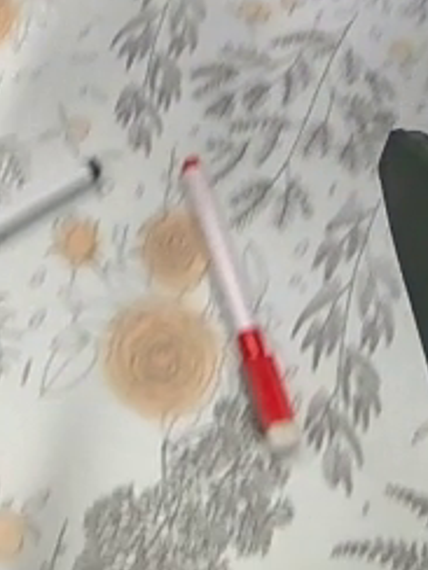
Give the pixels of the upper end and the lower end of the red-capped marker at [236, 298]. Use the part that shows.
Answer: [189, 158] and [286, 450]
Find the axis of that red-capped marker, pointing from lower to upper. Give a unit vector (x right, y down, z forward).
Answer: (-0.29, -0.89, 0.35)
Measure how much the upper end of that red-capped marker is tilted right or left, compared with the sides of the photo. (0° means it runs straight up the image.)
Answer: left by 18°
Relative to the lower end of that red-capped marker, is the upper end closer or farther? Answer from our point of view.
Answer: farther
